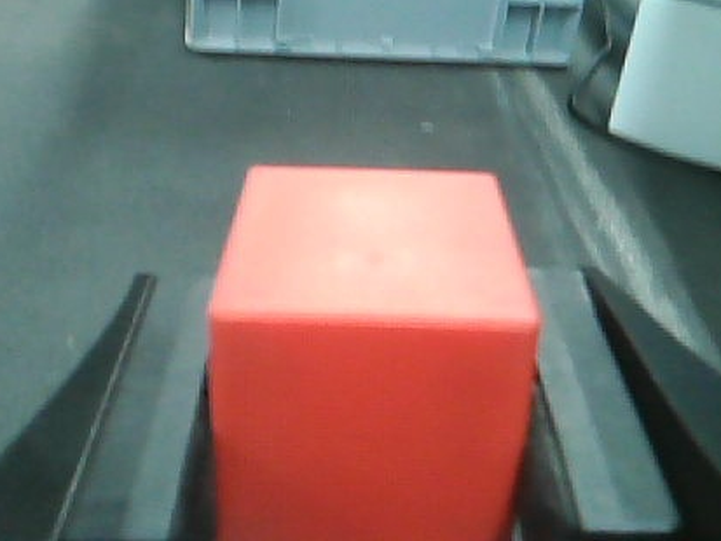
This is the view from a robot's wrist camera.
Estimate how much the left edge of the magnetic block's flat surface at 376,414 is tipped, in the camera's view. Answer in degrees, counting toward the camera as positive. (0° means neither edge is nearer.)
1

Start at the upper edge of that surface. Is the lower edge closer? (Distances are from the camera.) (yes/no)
No.

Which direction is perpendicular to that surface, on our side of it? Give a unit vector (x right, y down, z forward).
[0.00, 0.56, -0.83]

